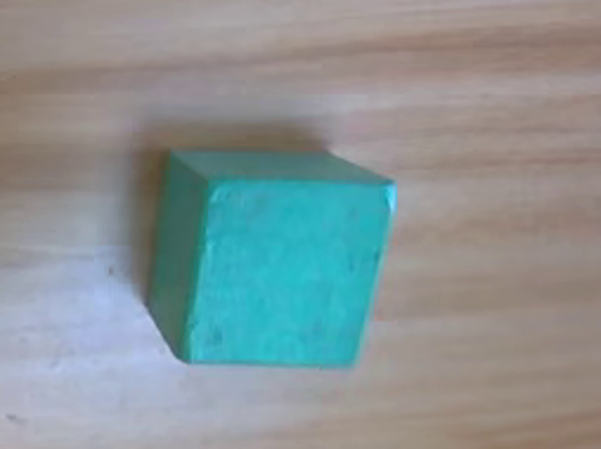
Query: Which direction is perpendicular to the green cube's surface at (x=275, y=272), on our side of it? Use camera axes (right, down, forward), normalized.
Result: x=0.31, y=0.21, z=-0.93
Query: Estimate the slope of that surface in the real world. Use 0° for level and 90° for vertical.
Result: 1°
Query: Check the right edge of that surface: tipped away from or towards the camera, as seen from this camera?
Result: Away from the camera
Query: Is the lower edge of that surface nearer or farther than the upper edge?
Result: Farther
